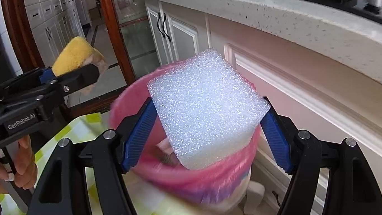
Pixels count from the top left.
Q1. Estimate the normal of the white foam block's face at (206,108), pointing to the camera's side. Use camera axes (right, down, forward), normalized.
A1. x=-0.28, y=-0.46, z=-0.84

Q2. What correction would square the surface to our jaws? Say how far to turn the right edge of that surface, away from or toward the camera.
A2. turn it away from the camera by 12°

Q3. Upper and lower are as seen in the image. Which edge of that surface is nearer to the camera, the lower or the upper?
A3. the lower edge

